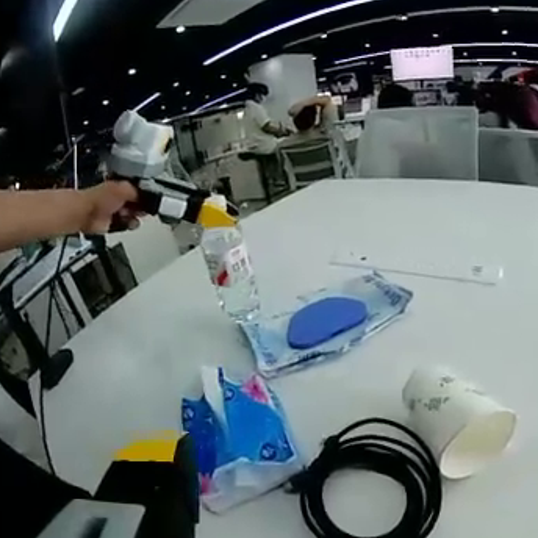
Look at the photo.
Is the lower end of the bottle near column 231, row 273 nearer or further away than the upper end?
further away

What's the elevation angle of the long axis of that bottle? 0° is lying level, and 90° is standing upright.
90°

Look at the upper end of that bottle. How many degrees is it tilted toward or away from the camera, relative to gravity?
0°

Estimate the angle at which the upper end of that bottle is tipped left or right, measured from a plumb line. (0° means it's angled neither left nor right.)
0°

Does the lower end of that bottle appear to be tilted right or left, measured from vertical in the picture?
right

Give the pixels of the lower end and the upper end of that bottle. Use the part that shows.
column 248, row 320 and column 215, row 225

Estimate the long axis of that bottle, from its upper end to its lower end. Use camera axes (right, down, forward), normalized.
(0.27, 0.87, 0.42)

